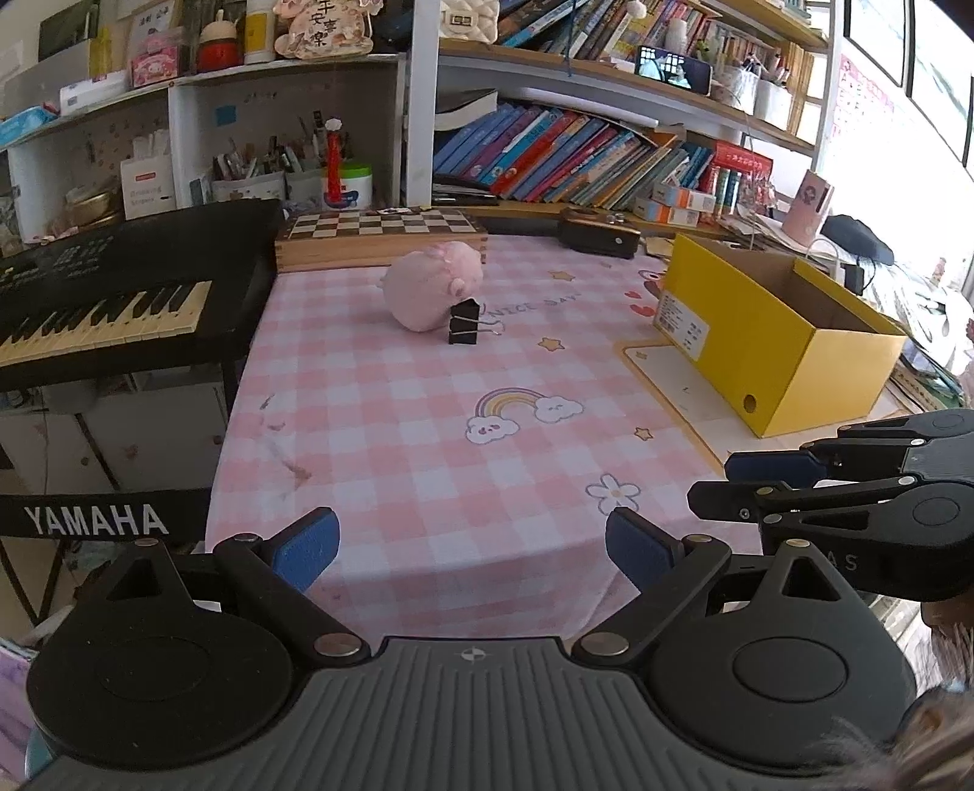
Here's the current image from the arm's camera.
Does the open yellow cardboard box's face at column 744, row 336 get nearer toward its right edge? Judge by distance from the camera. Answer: yes
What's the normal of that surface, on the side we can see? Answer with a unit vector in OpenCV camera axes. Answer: x=-0.97, y=0.06, z=-0.25
